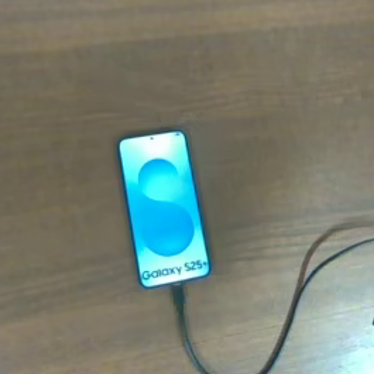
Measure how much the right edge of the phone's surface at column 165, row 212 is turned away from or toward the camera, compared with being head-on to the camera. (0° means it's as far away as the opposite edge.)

7° away

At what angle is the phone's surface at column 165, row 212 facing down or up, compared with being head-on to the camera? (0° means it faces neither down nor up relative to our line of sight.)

4° up

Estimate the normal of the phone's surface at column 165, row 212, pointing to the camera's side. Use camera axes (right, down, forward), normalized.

(0.16, -0.12, -0.98)

